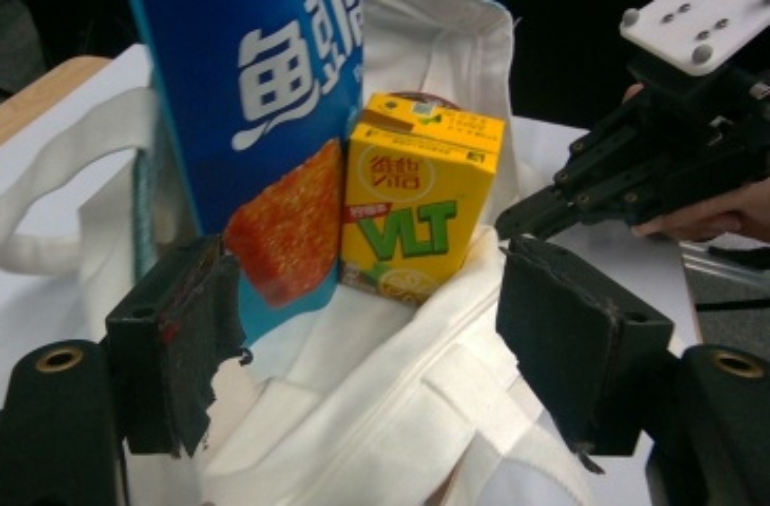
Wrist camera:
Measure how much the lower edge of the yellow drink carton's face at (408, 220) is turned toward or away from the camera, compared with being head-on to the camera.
41° away

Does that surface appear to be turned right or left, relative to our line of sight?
left

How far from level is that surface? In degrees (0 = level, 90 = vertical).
88°

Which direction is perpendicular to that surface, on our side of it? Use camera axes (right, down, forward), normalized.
(-0.26, 0.68, -0.68)

